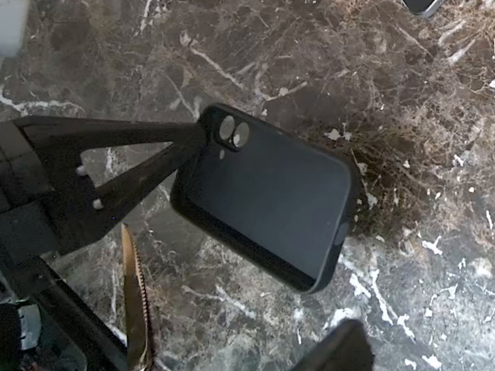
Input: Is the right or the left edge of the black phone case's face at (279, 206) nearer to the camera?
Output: right
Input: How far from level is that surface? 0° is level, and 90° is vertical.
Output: 2 degrees
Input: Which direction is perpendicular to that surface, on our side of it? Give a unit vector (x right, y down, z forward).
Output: (-0.83, -0.04, -0.56)
